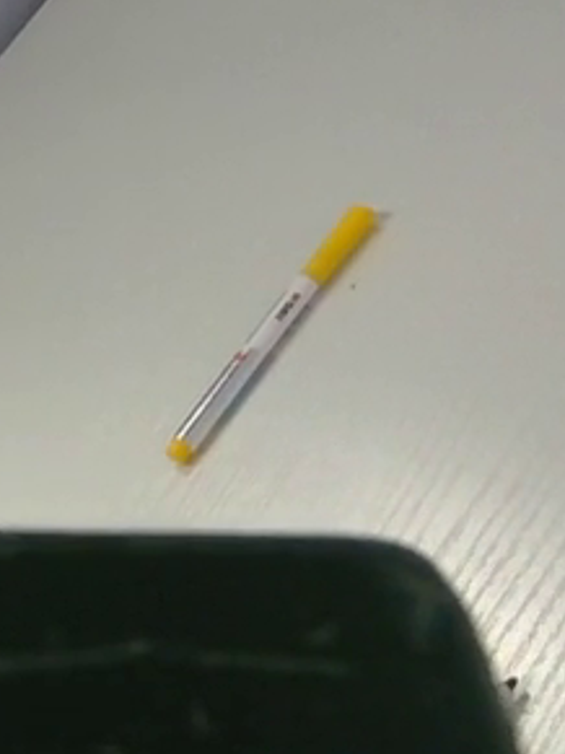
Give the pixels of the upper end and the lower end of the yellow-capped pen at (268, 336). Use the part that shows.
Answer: (369, 207) and (171, 458)
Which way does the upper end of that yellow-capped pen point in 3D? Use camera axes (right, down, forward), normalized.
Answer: x=0.57, y=-0.77, z=0.28
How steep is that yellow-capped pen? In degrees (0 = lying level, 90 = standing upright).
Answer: 1 deg
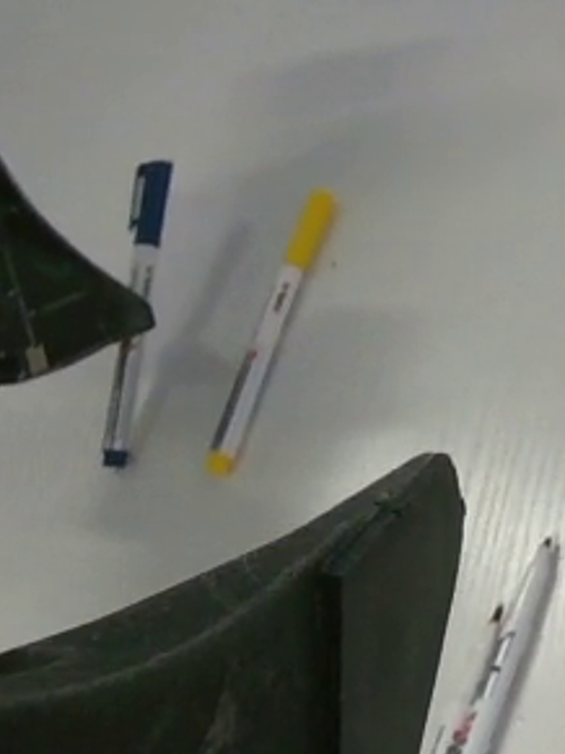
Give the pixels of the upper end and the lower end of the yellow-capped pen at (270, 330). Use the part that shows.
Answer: (326, 190) and (213, 473)
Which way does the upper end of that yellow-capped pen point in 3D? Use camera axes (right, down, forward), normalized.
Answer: x=0.32, y=-0.90, z=0.29
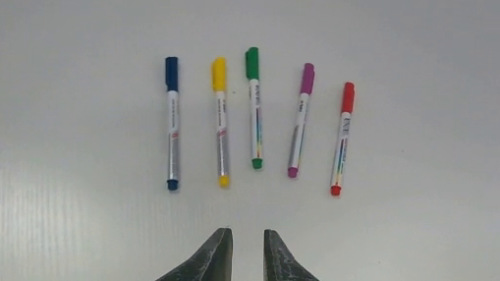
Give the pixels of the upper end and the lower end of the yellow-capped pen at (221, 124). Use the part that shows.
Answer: (218, 57) and (224, 187)
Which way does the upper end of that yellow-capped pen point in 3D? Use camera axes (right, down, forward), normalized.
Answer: x=-0.06, y=-0.90, z=0.42
